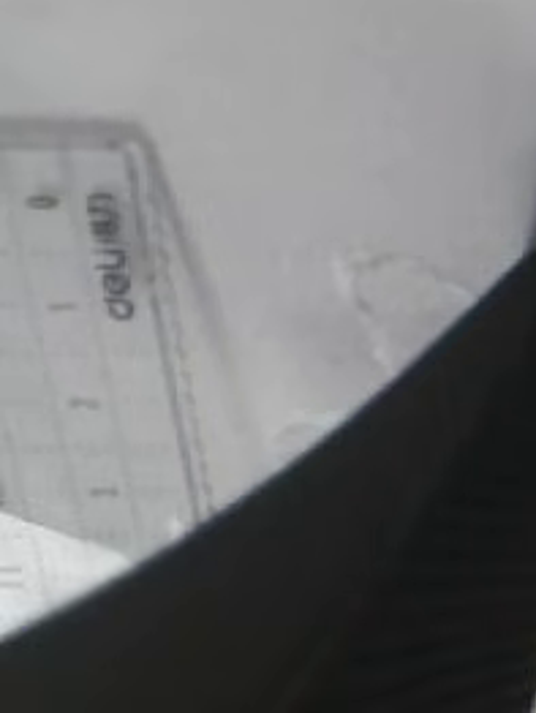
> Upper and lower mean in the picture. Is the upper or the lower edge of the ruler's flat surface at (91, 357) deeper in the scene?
lower
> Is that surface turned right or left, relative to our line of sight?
left
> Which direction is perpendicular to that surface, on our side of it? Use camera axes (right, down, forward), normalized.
[-0.26, 0.66, -0.71]
